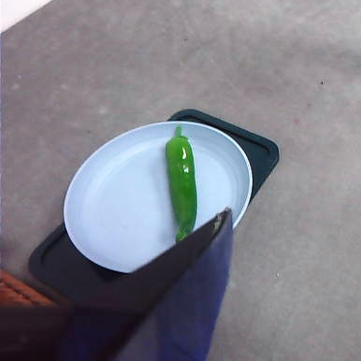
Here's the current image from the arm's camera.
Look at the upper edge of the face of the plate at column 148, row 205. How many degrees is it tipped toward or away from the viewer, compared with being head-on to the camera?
34° away from the viewer
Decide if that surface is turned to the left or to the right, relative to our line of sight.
To the left
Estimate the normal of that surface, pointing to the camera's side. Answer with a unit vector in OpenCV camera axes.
x=-0.20, y=-0.59, z=-0.78
